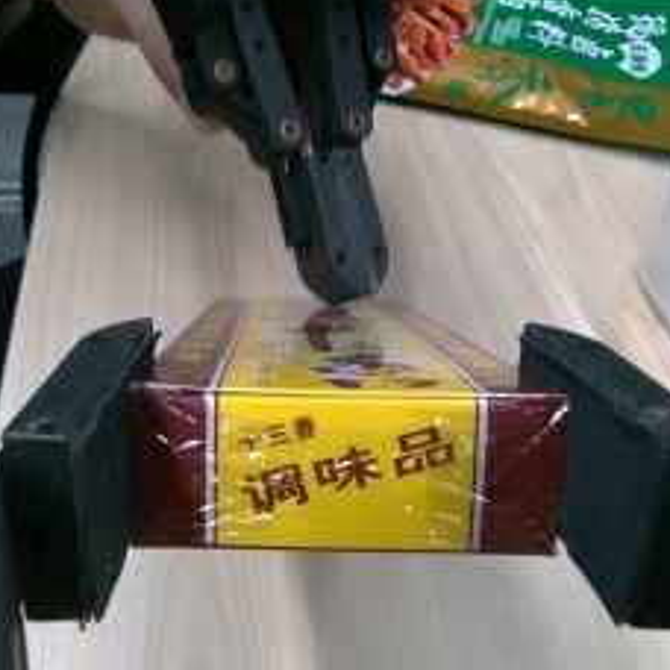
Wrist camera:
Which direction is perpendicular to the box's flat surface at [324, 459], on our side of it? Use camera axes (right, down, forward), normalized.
(0.10, 0.20, -0.97)
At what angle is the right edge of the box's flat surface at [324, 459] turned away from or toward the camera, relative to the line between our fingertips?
0 degrees
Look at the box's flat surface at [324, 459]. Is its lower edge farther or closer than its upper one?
Farther
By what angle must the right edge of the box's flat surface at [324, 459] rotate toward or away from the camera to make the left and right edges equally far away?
Turn it 5 degrees toward the camera
